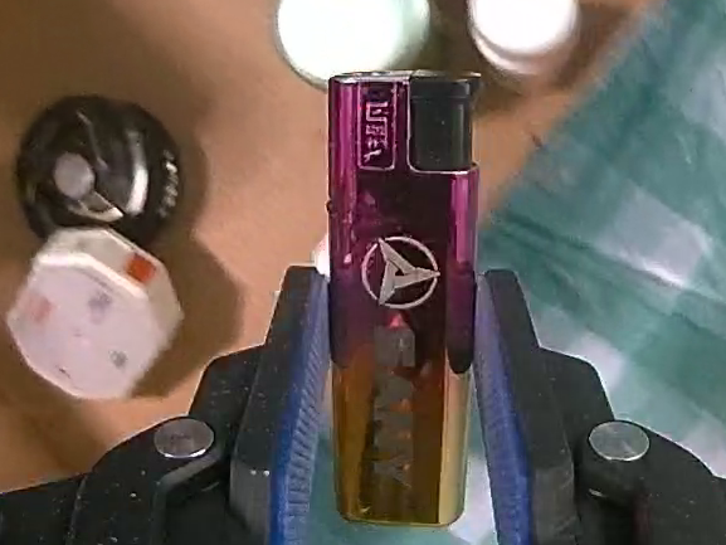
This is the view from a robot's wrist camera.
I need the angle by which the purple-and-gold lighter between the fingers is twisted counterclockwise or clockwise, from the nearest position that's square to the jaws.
clockwise by 1°
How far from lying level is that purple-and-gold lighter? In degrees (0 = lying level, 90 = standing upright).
5°
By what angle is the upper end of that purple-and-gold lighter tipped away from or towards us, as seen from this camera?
towards us by 14°
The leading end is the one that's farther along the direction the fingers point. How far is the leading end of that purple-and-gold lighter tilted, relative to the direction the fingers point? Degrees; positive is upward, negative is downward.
73
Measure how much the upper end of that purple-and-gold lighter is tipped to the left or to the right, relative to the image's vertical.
to the right by 1°
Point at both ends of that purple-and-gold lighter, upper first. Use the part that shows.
<410, 72> and <398, 525>
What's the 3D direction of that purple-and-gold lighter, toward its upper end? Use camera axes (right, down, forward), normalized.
(0.02, -0.98, -0.19)
